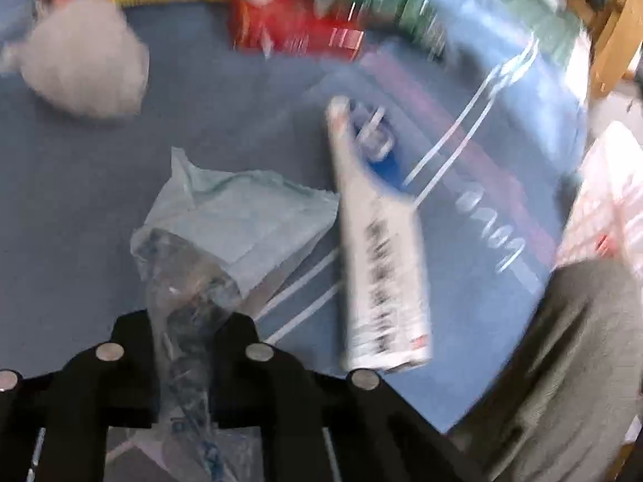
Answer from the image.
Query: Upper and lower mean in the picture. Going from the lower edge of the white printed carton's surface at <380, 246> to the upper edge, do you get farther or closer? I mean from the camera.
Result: farther
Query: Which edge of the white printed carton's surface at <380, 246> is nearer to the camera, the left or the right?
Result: left
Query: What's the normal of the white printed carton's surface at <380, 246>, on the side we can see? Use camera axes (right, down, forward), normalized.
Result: (0.37, -0.33, -0.87)
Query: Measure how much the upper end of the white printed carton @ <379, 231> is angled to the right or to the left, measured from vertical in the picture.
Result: 7° left
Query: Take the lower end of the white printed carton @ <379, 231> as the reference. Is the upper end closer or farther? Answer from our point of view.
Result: farther
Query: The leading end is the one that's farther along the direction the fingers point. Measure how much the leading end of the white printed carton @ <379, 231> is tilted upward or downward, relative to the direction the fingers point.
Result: 49° up
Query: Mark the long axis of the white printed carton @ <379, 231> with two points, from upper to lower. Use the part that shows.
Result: <350, 93> and <386, 370>
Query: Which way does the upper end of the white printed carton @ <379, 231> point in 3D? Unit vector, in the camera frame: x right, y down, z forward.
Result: (-0.07, -0.94, 0.32)
